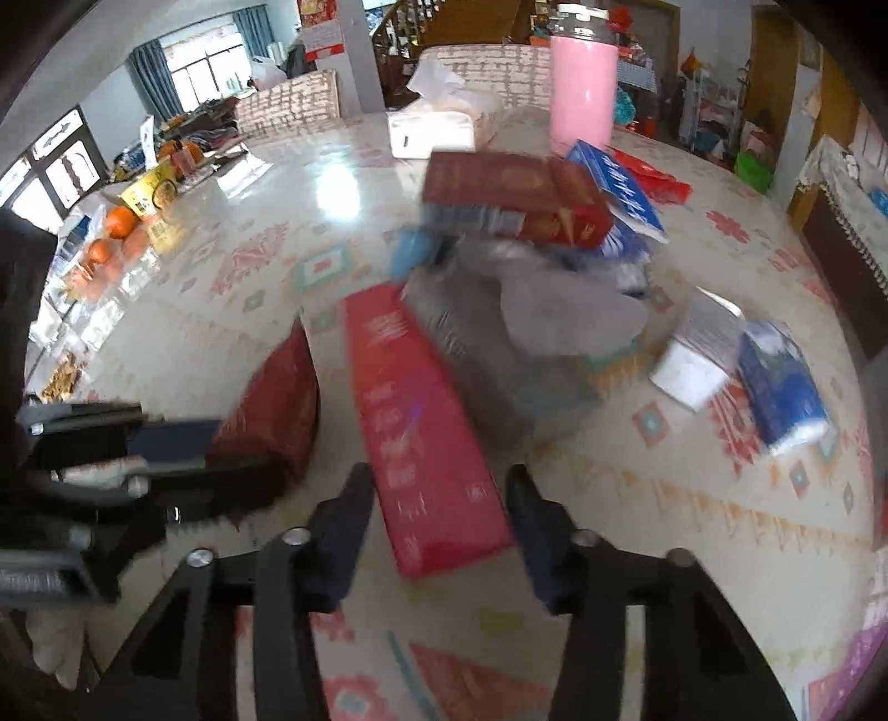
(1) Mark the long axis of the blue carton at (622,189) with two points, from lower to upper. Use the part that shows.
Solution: (663,242) and (577,141)
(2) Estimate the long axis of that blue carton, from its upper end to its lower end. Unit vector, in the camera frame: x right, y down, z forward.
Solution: (0.31, 0.89, -0.35)
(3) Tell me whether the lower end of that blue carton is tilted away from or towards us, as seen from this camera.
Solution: Towards us.
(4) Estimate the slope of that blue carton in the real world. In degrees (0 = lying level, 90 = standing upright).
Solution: 15 deg.
